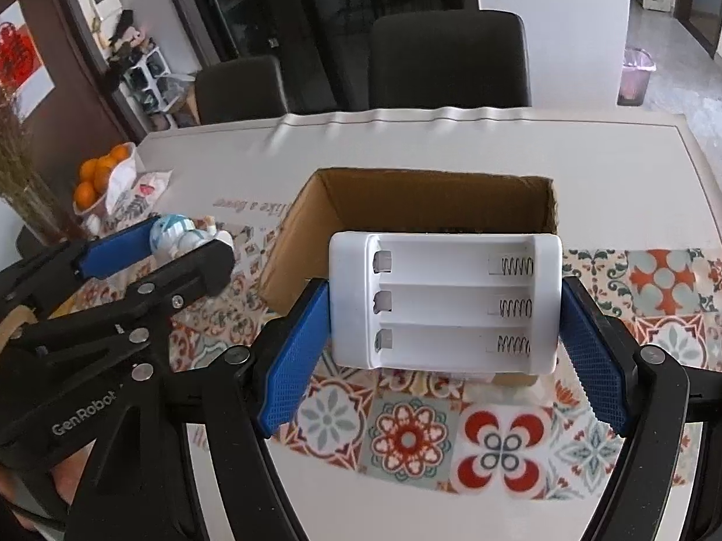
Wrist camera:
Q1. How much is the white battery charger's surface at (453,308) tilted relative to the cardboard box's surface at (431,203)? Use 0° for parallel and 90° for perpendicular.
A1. 55 deg.

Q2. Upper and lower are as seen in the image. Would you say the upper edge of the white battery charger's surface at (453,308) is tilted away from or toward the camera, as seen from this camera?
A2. Toward.

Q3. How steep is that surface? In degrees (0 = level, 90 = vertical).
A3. 35 deg.

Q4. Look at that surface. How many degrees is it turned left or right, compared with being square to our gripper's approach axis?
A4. Left by 6 deg.

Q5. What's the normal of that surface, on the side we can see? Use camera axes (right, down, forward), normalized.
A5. [-0.33, 0.09, -0.94]

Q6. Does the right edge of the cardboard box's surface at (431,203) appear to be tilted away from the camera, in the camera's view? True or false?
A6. False.

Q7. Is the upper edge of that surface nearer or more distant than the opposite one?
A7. Nearer.

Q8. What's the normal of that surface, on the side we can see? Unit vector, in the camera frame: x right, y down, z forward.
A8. [-0.33, 0.85, -0.42]

